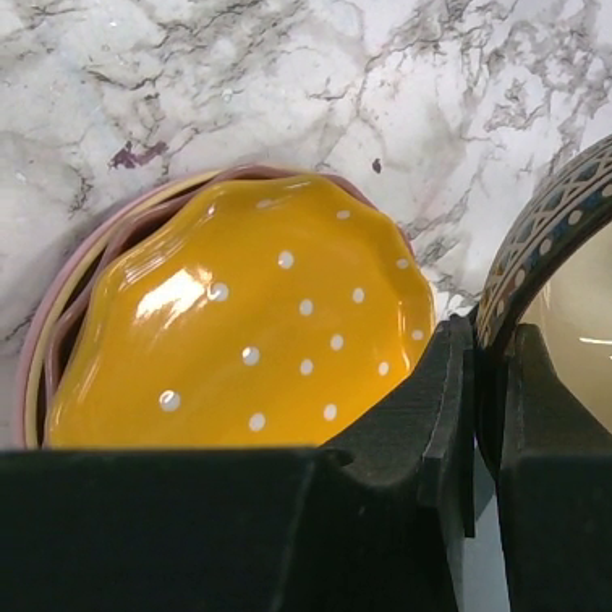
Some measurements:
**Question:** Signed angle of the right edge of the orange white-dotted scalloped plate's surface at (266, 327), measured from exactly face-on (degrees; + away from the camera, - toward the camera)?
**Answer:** 37

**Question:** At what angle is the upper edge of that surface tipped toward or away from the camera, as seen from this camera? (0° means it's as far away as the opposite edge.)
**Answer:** toward by 7°

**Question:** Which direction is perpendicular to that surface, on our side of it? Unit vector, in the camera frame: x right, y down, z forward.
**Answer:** (0.65, 0.07, -0.76)

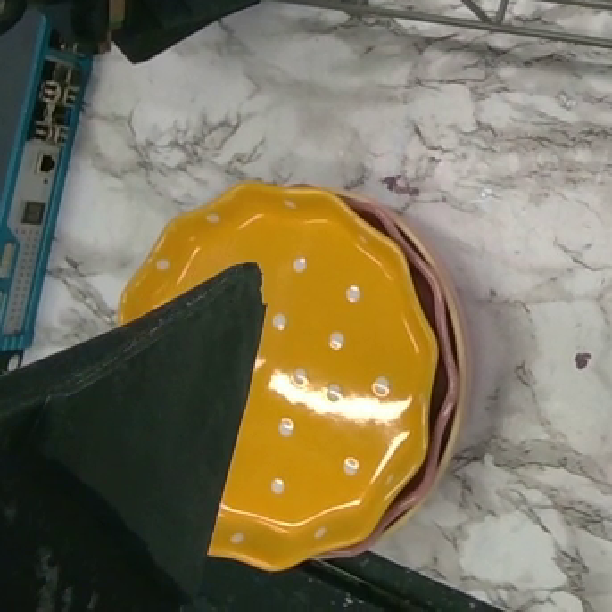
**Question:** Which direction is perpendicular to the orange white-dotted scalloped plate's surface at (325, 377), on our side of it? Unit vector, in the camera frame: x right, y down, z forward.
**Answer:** (-0.52, 0.03, -0.86)

